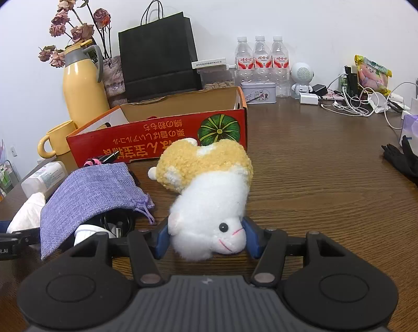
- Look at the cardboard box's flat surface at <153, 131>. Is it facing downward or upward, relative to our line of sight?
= Down.
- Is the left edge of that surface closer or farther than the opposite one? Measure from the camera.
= Farther.
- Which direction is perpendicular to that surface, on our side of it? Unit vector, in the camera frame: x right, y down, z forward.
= [-0.09, 0.56, -0.83]
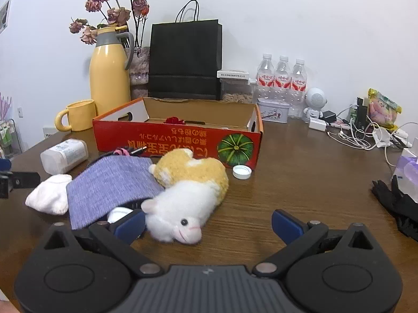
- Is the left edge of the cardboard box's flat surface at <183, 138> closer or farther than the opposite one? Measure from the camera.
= Farther.
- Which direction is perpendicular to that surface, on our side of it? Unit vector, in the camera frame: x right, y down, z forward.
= [-0.18, 0.48, -0.86]
